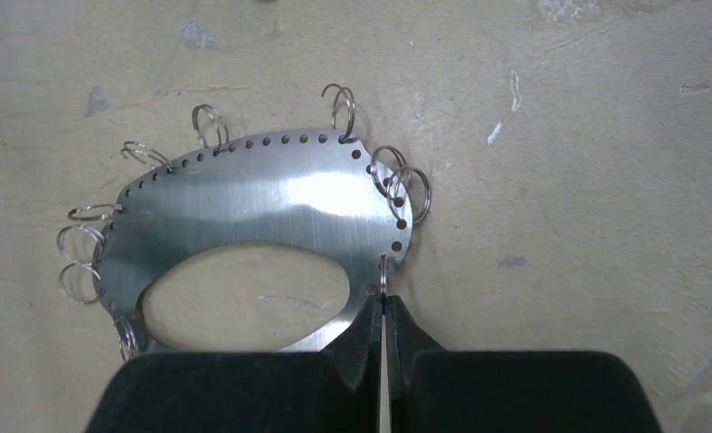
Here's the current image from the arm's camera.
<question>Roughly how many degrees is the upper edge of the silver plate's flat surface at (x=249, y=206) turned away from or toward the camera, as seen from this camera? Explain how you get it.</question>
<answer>Normal (right, down, forward): x=-0.32, y=-0.03, z=-0.95
Result: Away from the camera by 4 deg</answer>
